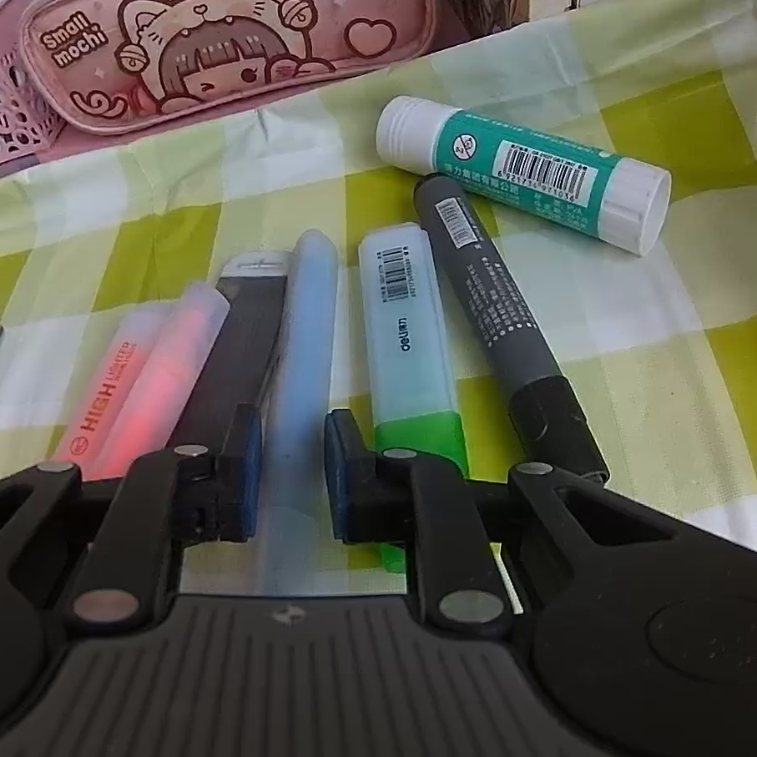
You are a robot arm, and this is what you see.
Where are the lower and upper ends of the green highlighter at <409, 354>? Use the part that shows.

<422, 482> and <392, 226>

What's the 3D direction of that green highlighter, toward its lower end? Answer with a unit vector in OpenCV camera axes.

(0.06, 0.83, -0.56)

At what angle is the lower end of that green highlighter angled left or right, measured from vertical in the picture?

Right by 7°.

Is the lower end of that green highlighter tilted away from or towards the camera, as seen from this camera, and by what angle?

Towards by 38°.

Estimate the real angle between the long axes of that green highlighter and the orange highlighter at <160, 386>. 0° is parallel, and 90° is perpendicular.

19°.

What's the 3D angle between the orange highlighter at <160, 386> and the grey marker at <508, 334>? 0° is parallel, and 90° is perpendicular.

30°.

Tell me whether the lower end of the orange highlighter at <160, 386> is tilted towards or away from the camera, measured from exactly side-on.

Towards.

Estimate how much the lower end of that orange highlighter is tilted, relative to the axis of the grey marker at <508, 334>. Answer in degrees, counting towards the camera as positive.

-15

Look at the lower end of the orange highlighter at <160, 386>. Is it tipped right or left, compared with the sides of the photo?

Left.

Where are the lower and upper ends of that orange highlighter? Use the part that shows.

<108, 487> and <214, 287>

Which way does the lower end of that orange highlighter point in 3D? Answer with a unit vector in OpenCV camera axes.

(-0.26, 0.82, -0.51)

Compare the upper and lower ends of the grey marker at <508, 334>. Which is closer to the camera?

Lower.

